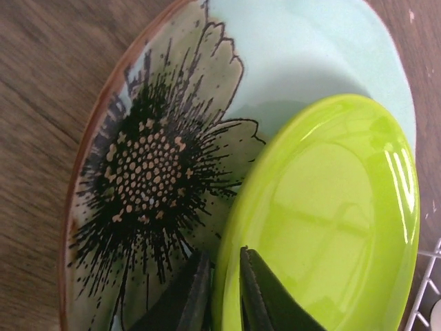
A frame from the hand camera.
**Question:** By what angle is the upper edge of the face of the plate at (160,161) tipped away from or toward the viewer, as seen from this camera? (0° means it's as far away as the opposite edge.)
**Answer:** Toward by 4°

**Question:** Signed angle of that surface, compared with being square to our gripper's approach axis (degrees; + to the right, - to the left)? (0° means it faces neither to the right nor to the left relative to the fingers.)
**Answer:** 32

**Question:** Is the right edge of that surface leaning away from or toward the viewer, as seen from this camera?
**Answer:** Away

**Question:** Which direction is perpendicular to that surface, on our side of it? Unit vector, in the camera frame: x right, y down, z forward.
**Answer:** [0.50, 0.07, -0.86]

